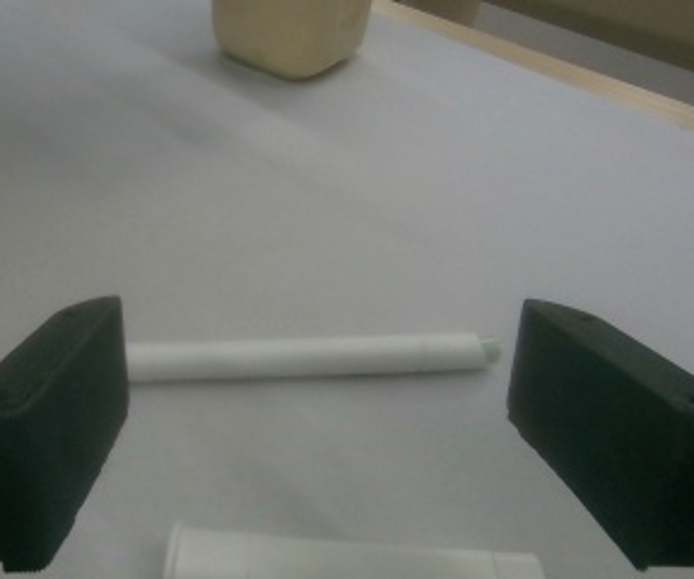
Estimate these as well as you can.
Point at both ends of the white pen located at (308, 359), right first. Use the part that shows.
(498, 351) and (126, 366)

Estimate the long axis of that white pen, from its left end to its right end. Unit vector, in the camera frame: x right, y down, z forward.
[0.98, -0.03, 0.21]

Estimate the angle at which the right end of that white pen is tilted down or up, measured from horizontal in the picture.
2 degrees up

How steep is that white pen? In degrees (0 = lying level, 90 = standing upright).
2 degrees

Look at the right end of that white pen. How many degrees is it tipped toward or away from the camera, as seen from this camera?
9 degrees away from the camera

